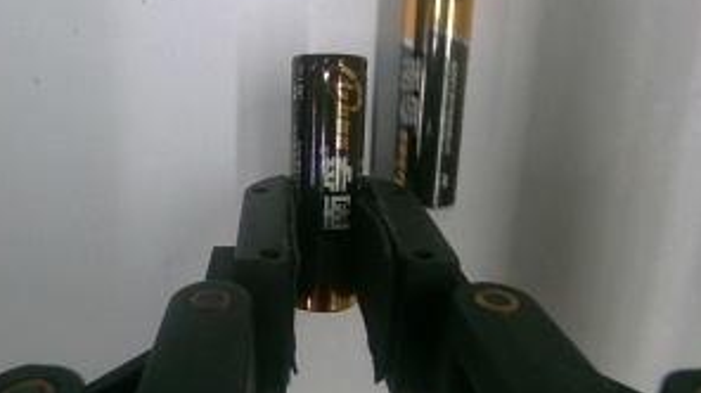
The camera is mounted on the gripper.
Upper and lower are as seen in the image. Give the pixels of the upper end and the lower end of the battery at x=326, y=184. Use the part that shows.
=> x=327, y=54 and x=325, y=311
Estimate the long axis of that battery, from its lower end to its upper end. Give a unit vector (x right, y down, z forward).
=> [0.02, -0.98, -0.21]
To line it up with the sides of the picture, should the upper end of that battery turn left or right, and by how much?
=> 0 degrees
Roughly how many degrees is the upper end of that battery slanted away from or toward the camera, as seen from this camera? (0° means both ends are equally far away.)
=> 11 degrees toward the camera
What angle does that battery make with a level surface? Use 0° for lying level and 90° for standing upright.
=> 1 degree
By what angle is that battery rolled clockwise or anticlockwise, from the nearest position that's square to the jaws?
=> 1 degree anticlockwise
